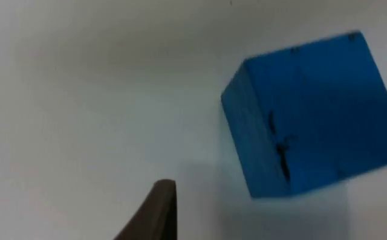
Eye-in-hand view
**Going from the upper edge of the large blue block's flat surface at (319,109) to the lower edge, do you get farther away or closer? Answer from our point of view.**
Closer

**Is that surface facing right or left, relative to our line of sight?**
Right

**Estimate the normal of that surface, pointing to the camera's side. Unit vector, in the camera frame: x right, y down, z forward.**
x=0.10, y=-0.21, z=-0.97

